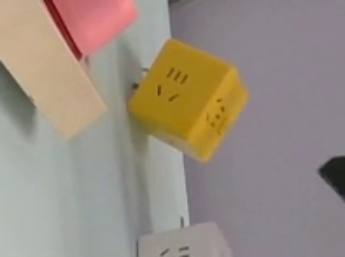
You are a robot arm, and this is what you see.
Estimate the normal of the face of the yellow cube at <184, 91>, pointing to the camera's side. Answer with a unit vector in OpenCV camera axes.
(-0.33, -0.26, -0.90)
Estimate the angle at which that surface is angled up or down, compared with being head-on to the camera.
up by 19 degrees
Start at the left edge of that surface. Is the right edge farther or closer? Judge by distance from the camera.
closer
